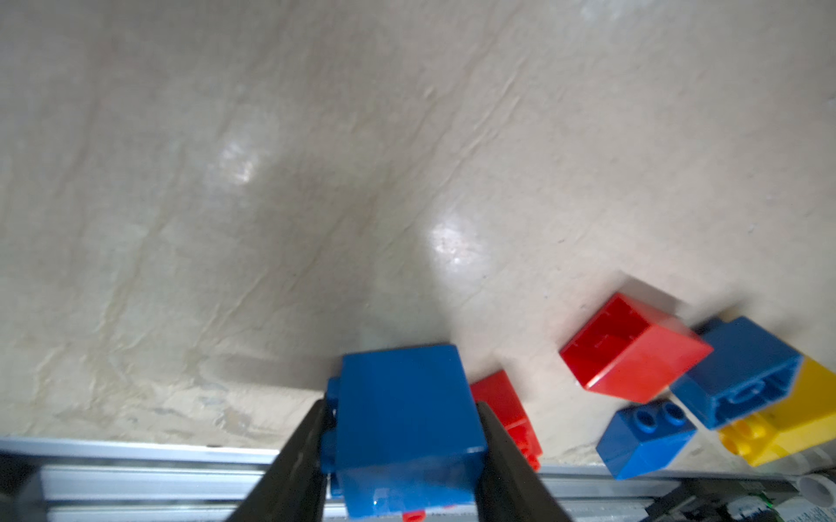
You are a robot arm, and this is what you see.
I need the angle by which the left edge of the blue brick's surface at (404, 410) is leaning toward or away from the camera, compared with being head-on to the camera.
0 degrees
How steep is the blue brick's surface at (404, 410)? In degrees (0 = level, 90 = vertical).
85 degrees
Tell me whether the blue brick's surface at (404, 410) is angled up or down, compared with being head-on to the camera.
up
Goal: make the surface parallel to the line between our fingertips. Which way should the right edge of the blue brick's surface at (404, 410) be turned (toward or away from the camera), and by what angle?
turn it 1 degree away from the camera
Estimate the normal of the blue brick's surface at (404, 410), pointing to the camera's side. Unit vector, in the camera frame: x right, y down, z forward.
(0.03, -0.78, -0.63)
